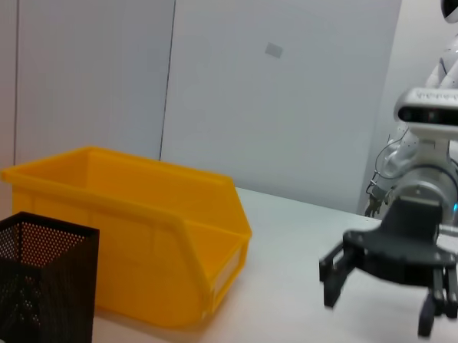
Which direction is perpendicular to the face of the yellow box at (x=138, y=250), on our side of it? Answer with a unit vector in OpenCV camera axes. x=-0.34, y=0.31, z=-0.89
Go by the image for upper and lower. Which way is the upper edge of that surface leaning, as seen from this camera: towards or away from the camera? towards
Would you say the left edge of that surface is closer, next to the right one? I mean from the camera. no
